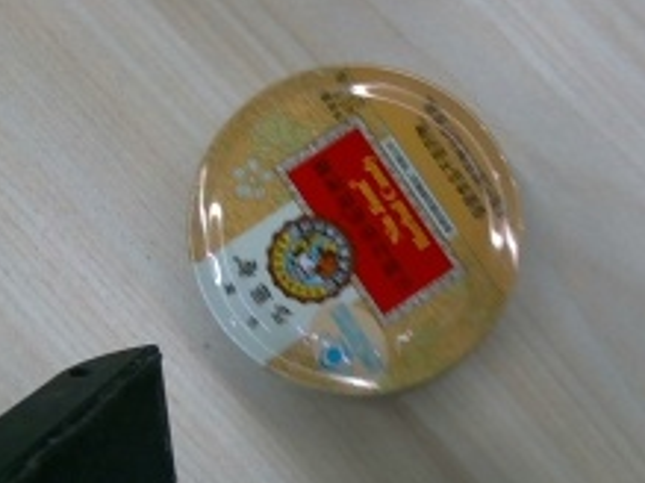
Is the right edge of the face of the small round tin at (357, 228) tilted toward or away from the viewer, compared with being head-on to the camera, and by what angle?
2° toward the viewer
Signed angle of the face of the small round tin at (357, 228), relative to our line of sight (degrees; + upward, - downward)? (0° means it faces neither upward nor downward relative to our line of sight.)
13
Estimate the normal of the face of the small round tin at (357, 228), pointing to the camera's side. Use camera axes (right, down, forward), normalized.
x=-0.10, y=-0.20, z=-0.97
